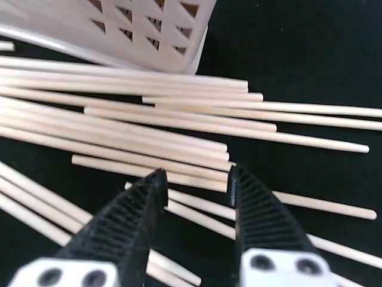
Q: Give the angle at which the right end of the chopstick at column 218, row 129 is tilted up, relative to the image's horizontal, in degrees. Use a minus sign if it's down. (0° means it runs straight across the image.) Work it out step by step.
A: Ends: right column 369, row 149; left column 84, row 111
Result: -8
